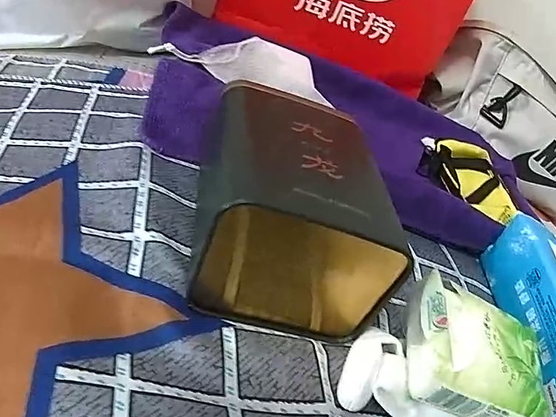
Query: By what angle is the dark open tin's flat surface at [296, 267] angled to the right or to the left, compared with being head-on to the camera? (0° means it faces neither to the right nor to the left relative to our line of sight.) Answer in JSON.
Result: {"direction": "right", "degrees": 6}
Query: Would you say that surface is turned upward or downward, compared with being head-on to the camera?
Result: down
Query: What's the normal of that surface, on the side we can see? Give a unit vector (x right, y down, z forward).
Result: [0.06, 0.61, -0.79]
